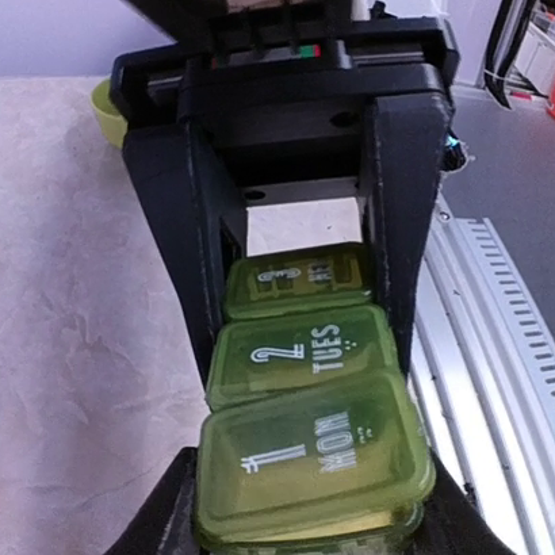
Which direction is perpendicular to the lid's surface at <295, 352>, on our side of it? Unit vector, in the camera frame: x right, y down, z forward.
[-0.19, -0.78, -0.60]
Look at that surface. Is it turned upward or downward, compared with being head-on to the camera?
upward
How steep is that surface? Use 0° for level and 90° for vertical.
21°
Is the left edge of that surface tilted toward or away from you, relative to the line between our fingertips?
away from me
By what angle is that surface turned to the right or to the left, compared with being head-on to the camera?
13° to the left
